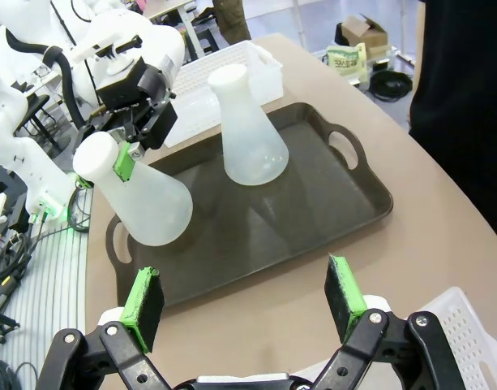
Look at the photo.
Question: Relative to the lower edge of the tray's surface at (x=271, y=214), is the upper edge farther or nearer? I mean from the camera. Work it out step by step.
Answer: Normal (right, down, forward): x=-0.27, y=-0.61, z=-0.75
Result: farther

